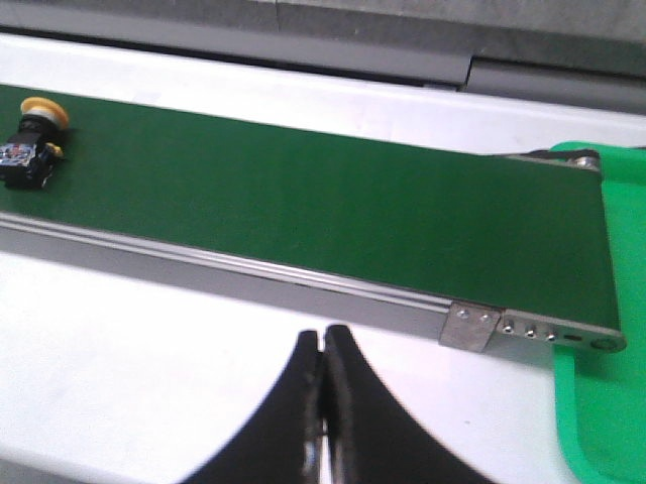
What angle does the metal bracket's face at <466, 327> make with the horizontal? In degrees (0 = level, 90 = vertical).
89°
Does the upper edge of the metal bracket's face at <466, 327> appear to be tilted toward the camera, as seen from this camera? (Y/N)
Y
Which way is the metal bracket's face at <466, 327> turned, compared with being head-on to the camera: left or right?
left
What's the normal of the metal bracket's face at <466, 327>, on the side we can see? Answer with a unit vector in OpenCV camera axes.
[-0.24, 0.78, -0.58]
